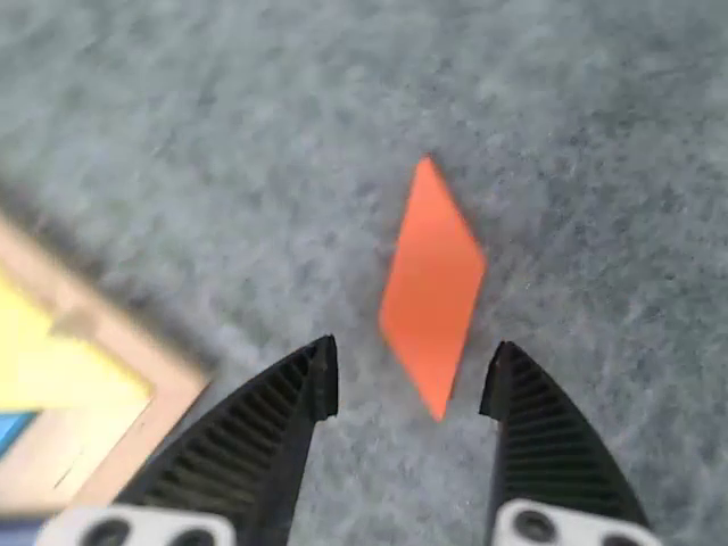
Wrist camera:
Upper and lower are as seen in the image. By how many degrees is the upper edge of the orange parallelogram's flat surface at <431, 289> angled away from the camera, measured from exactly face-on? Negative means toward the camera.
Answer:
-7
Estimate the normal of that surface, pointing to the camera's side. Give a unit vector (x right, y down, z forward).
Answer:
x=0.04, y=0.09, z=-1.00
